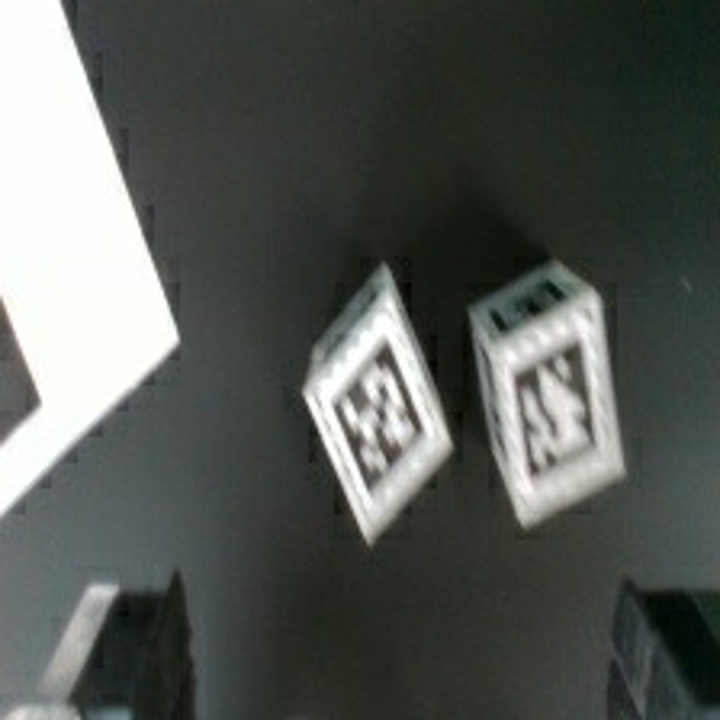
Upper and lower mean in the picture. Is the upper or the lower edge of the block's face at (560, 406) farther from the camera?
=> Lower.
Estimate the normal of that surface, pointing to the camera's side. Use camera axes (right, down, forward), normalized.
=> (-0.03, 0.22, -0.98)
